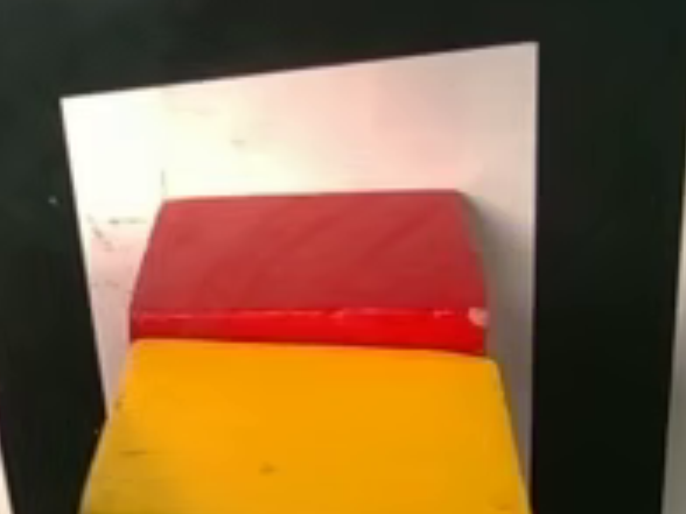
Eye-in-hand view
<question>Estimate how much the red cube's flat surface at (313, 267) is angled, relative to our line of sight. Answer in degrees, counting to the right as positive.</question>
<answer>-1</answer>
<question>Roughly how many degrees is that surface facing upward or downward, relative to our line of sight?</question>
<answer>65 degrees upward</answer>
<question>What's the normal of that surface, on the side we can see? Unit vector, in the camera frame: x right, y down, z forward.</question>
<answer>x=0.00, y=-0.91, z=-0.41</answer>
